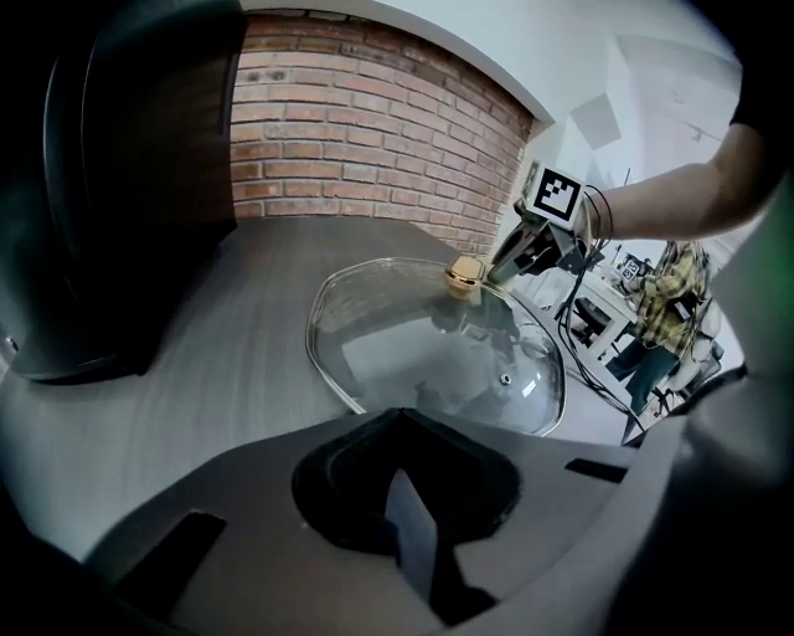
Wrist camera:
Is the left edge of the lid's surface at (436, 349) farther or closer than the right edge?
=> Closer.
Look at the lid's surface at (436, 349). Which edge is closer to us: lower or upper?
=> The lower edge.
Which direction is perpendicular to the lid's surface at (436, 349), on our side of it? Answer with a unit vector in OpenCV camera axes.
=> (0.15, -0.77, -0.62)
